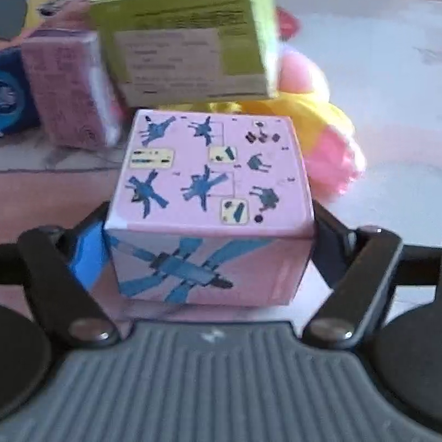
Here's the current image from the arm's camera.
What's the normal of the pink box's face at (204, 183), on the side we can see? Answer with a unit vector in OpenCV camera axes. x=0.02, y=-0.58, z=-0.82
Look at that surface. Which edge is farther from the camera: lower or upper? Upper.
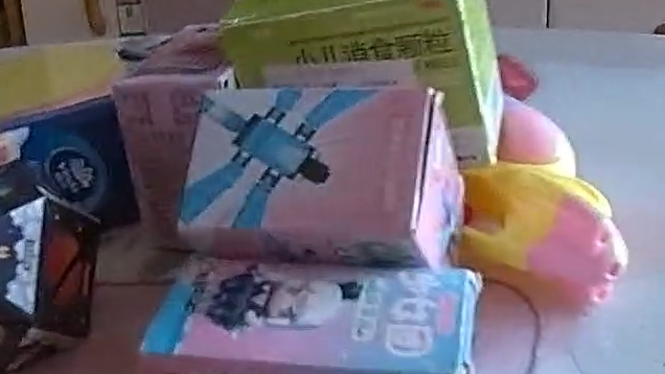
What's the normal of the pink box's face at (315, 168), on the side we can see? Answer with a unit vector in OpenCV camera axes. x=-0.25, y=-0.37, z=-0.90
